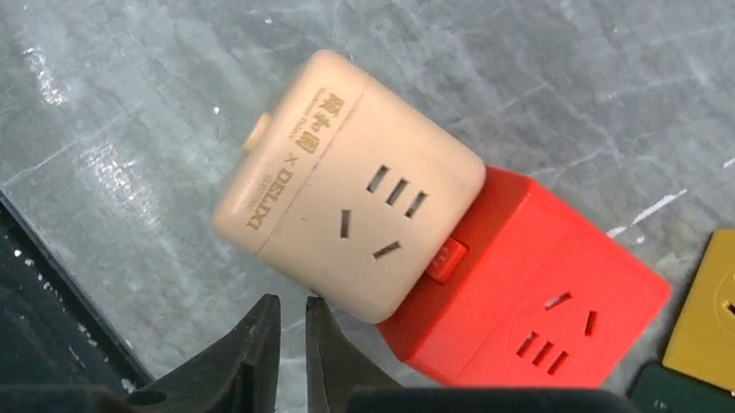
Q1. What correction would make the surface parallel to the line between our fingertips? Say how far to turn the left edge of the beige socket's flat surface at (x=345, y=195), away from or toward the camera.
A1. Turn it away from the camera by 5°

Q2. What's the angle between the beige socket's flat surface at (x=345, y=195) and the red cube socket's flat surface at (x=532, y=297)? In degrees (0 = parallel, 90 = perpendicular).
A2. 3°

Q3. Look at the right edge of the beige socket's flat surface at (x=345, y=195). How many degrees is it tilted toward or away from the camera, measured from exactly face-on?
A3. Away from the camera by 9°

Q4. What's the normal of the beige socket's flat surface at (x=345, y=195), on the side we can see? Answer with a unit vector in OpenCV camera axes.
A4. [0.20, 0.18, -0.96]

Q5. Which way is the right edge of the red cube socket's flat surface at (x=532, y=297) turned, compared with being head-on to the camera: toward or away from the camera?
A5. Away from the camera

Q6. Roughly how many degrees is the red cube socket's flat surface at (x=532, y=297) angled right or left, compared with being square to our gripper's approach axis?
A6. Right by 9°

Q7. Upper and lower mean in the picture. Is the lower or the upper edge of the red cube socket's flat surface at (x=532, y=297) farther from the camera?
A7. The lower edge

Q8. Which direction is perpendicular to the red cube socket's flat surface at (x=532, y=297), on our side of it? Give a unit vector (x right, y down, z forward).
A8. [0.23, 0.20, -0.95]

